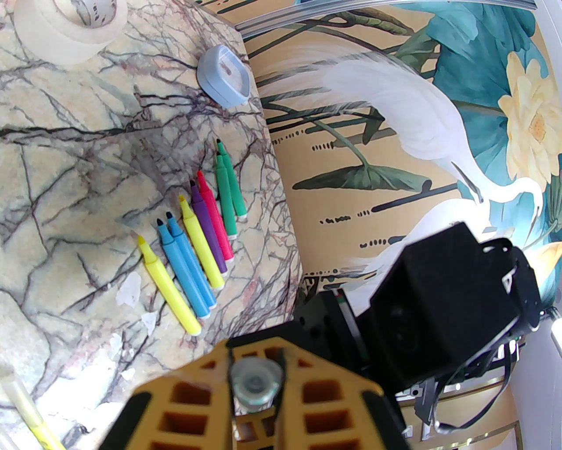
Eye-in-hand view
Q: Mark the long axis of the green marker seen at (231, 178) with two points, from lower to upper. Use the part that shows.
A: (243, 218) and (220, 138)
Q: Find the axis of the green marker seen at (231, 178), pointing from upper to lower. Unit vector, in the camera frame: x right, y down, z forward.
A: [0.26, 0.94, 0.22]
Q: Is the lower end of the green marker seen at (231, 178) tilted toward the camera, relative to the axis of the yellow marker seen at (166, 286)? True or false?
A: True.
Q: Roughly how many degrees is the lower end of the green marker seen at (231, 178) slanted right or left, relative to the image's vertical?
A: Right by 17°.
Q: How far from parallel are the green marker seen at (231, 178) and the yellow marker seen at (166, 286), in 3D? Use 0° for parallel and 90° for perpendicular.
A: 13°.
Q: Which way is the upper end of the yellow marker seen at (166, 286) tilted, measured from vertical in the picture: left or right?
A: Left.
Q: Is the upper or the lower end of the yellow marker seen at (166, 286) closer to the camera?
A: Upper.
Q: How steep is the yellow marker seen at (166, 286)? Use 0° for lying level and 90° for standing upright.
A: 0°.
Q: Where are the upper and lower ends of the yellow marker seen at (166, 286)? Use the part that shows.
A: (138, 236) and (197, 335)
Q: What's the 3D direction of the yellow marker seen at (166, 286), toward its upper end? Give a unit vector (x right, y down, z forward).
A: [-0.28, -0.85, -0.44]
